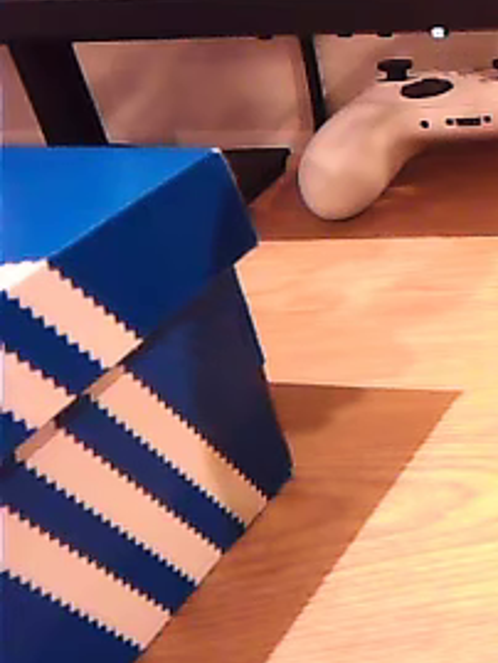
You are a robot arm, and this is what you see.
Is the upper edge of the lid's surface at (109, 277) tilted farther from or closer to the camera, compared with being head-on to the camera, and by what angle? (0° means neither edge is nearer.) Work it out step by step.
Normal (right, down, forward): (0.82, 0.03, -0.57)
Result: closer by 1 deg
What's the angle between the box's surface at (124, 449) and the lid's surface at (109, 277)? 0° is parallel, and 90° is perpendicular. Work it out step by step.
Normal (right, down, forward): (0.85, 0.12, -0.51)
Other normal: (0.82, 0.03, -0.57)
Result: 6 deg
